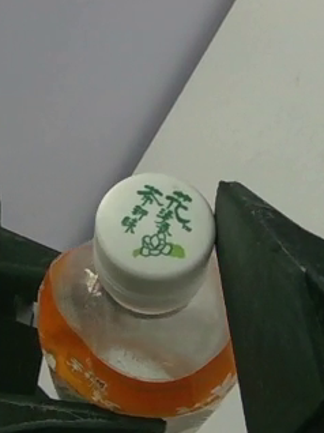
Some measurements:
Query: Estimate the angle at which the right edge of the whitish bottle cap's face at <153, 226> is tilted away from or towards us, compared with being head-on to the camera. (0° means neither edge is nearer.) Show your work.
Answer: Normal (right, down, forward): x=0.08, y=-0.44, z=-0.90
Result: away by 4 degrees
